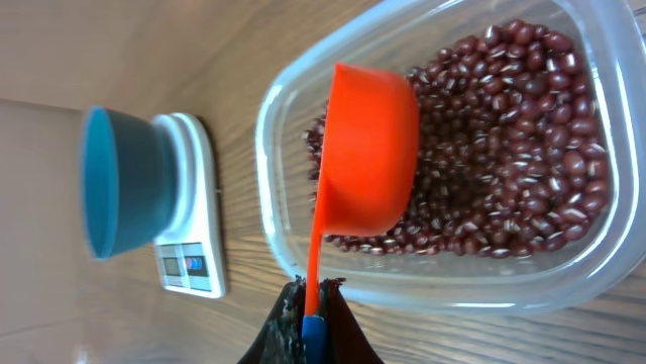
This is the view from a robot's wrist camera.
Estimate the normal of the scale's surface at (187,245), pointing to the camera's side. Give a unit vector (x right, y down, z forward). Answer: [-0.68, 0.10, -0.73]
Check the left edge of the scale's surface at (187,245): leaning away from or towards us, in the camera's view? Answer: away
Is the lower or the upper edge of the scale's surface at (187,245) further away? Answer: the lower edge
